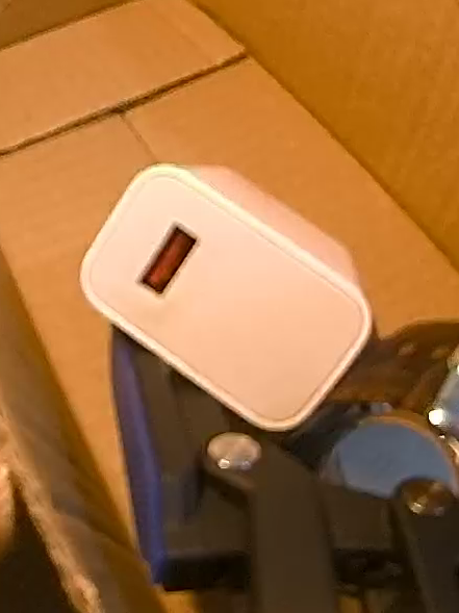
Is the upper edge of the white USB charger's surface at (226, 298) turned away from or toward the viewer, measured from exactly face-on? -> Toward.
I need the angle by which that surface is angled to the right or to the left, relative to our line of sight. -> 10 degrees left.
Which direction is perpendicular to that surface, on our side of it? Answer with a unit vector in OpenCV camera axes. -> x=-0.16, y=0.22, z=-0.96
